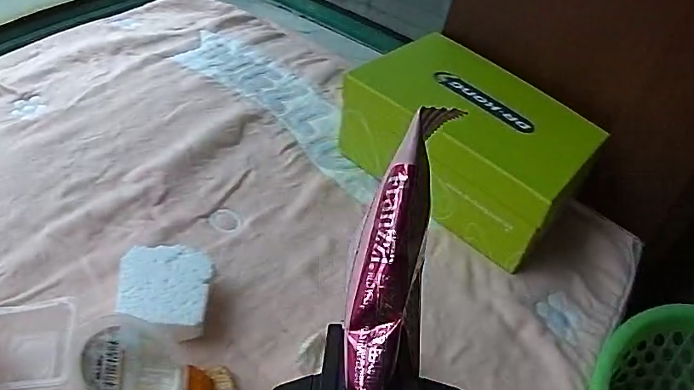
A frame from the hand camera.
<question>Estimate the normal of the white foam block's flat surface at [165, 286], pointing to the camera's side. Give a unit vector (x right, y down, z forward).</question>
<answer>x=0.17, y=-0.70, z=-0.69</answer>
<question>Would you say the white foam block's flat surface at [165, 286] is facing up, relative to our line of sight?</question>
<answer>Yes</answer>
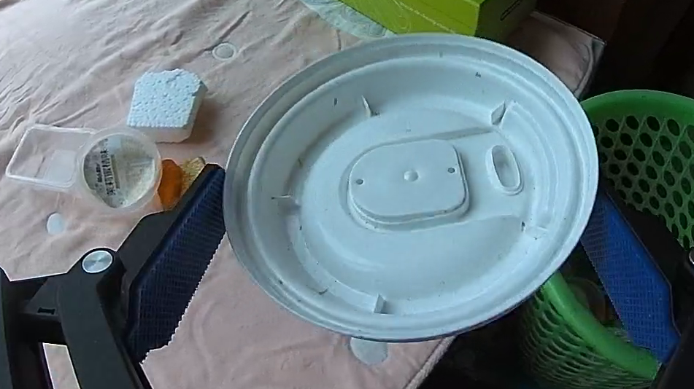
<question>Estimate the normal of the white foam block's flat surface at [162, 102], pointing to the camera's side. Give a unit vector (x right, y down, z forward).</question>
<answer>x=-0.01, y=-0.45, z=-0.89</answer>
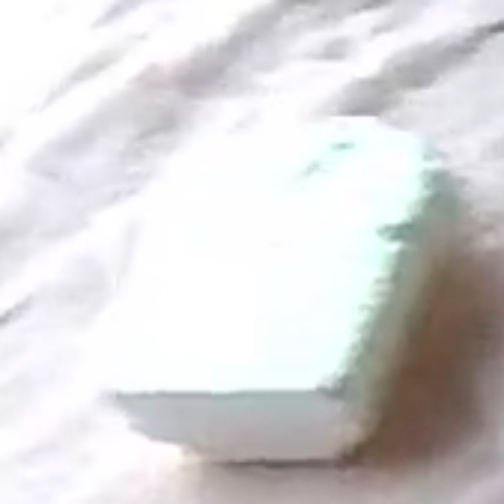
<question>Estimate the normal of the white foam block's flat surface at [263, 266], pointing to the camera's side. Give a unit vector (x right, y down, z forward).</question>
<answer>x=-0.43, y=-0.63, z=-0.65</answer>
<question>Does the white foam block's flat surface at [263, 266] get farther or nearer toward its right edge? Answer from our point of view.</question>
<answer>Nearer</answer>
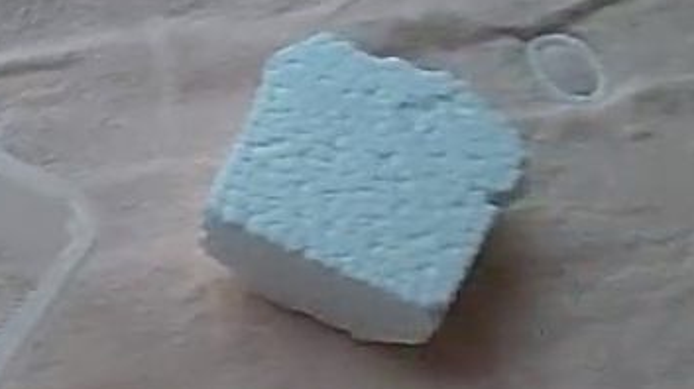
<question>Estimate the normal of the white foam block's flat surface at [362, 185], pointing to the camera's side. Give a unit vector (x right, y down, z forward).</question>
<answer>x=0.18, y=-0.58, z=-0.80</answer>
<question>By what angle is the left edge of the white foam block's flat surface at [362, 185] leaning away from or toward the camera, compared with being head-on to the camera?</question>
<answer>13 degrees toward</answer>
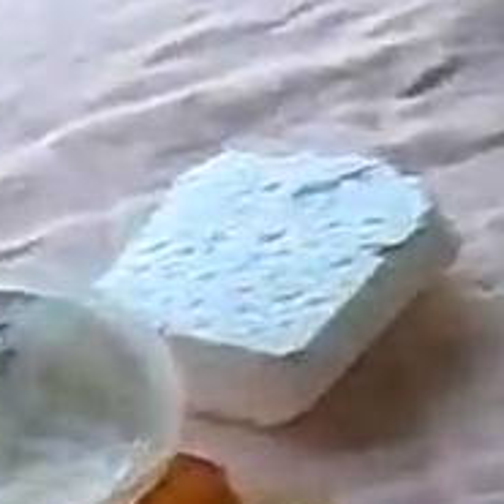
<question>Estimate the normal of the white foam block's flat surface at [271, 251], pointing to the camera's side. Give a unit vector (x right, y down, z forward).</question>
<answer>x=-0.25, y=-0.78, z=-0.58</answer>
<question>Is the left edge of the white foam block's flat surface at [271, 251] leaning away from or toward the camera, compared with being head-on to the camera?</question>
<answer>Away</answer>
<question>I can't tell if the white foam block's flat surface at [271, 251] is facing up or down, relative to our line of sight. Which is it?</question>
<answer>Up</answer>
